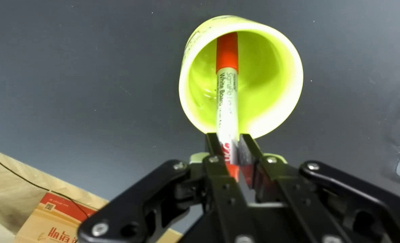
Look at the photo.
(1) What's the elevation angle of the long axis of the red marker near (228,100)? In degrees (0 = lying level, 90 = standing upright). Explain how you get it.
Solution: Ends: upper (227,32); lower (228,165)
Axis, lower to upper (right, down, forward): (0.03, -0.91, 0.41)
Up: (0.03, 0.47, -0.88)
Result: 52 degrees
